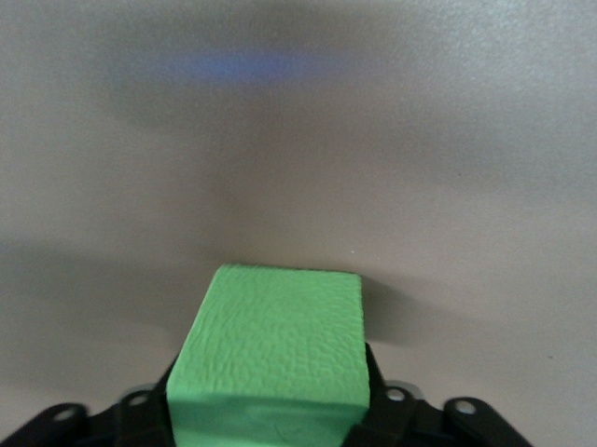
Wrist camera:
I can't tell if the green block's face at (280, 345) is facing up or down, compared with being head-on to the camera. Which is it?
up
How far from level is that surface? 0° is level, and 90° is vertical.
87 deg
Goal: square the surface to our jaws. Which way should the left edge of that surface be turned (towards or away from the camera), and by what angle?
turn it 2 deg away from the camera
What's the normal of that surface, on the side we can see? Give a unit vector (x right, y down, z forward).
x=0.02, y=-0.84, z=-0.55
